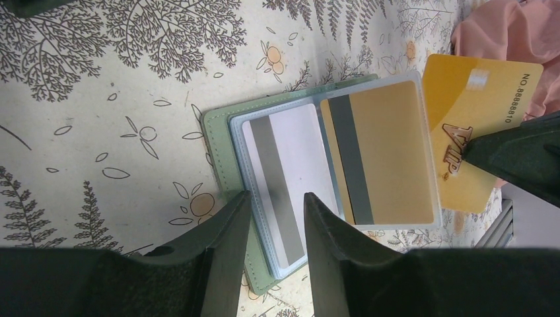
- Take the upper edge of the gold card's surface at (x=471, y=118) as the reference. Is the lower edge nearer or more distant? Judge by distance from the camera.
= More distant.
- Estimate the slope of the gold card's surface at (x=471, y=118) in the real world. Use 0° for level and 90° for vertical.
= 54 deg.
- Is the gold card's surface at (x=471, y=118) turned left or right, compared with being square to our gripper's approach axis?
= Left.
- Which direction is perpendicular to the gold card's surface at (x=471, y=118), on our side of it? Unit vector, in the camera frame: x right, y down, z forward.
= (-0.19, 0.32, -0.93)
